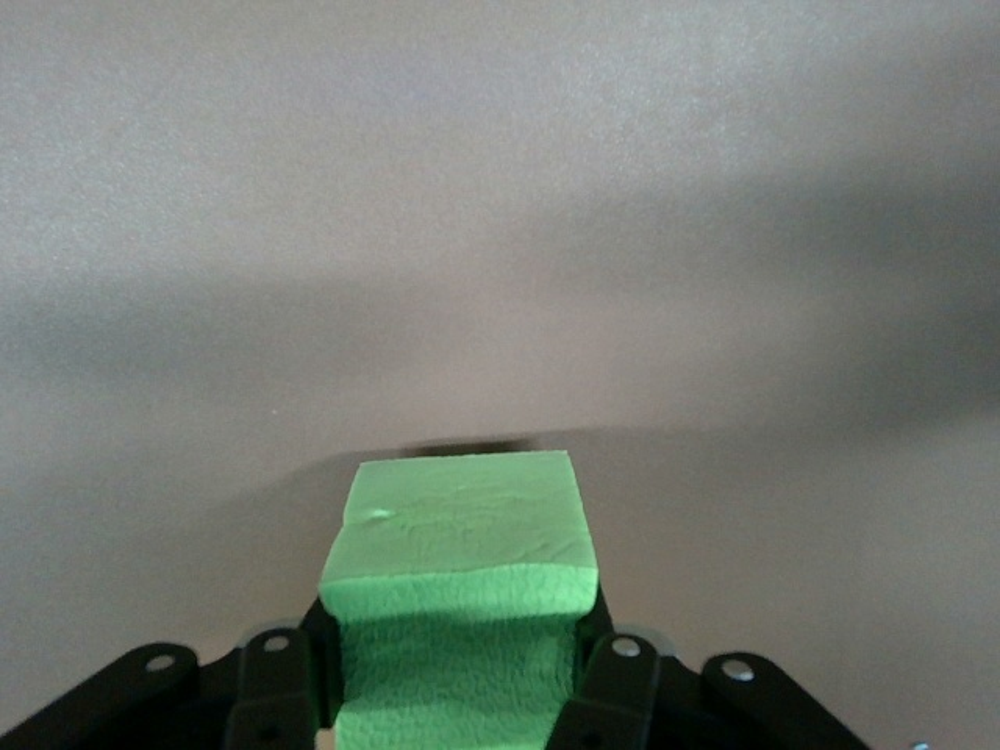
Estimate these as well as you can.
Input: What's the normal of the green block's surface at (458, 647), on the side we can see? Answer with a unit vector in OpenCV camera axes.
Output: [0.02, 0.22, -0.98]
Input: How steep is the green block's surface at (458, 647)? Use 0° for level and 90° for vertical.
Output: 4 deg
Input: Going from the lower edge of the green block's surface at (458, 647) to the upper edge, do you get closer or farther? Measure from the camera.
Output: Closer
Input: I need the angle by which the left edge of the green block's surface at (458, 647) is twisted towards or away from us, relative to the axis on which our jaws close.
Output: 2 deg towards
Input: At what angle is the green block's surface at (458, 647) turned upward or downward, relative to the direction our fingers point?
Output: 8 deg down
